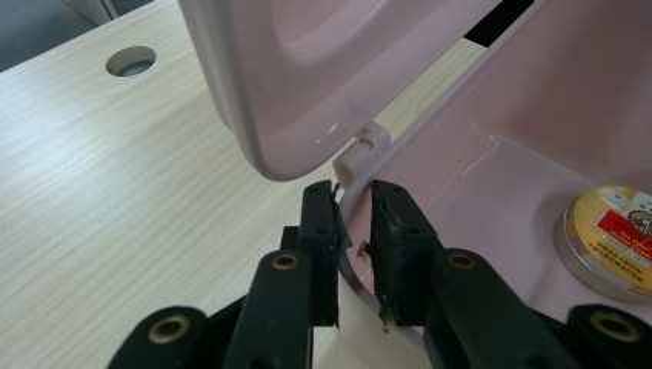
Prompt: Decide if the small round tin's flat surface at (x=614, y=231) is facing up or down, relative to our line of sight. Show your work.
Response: Normal (right, down, forward): (-0.04, -0.55, -0.83)
Result: up

